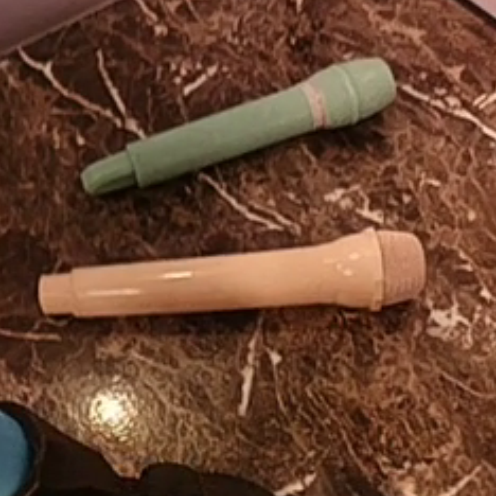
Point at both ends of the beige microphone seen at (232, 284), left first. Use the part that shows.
(38, 297) and (424, 263)
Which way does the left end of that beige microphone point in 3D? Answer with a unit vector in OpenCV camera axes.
[-1.00, 0.09, 0.02]
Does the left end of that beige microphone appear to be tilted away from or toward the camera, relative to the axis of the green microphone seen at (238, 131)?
away
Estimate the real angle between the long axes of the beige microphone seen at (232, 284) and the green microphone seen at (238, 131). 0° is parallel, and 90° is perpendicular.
17 degrees
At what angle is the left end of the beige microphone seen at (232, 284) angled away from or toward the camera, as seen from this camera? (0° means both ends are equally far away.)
away by 3 degrees
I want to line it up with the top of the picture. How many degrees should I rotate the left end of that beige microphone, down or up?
turn it up by 5 degrees
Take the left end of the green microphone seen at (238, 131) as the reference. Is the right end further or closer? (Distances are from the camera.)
further
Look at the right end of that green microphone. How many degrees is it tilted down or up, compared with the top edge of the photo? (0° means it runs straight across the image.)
up by 19 degrees
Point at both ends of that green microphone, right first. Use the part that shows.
(392, 76) and (83, 185)
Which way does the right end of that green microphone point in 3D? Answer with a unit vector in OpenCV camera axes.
[0.93, -0.33, 0.13]
